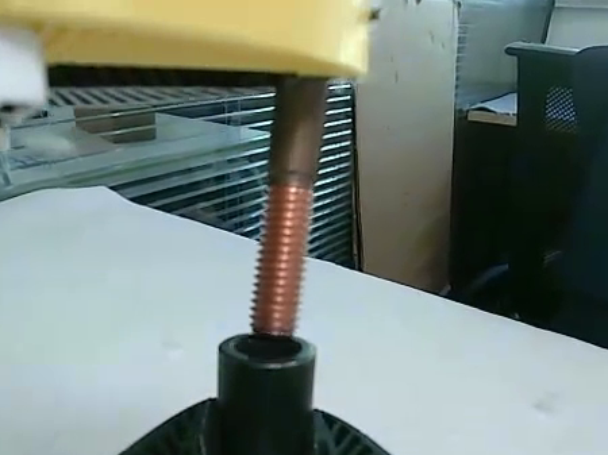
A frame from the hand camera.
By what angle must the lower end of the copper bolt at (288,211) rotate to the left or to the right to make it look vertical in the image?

turn it right by 6 degrees

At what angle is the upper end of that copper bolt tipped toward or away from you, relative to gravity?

away by 4 degrees

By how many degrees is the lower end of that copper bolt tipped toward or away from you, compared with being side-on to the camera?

away by 14 degrees

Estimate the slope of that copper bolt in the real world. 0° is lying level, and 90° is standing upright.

83 degrees

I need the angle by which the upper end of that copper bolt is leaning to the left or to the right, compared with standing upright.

right by 6 degrees

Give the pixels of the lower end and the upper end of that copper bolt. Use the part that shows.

(274,335) and (302,77)

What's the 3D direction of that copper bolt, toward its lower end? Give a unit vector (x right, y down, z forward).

[-0.11, 0.96, 0.26]

